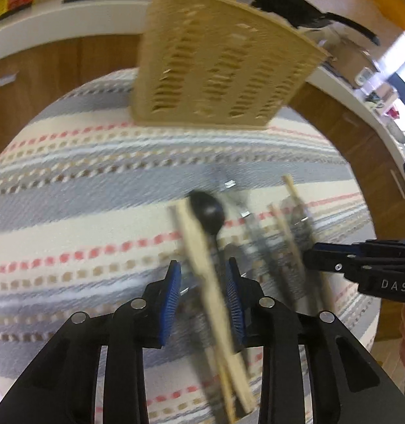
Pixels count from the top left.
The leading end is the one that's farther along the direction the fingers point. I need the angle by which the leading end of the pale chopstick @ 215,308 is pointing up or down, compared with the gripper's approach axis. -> Up by 55 deg
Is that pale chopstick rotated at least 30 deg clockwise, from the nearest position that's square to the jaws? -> No
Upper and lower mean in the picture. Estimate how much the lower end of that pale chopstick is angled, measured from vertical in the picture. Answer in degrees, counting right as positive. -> 17
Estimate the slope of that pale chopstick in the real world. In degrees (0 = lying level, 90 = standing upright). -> 3 deg
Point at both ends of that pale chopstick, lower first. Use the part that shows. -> 250,412 and 183,198
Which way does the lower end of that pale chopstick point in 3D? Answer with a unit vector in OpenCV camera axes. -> x=0.28, y=0.90, z=-0.34
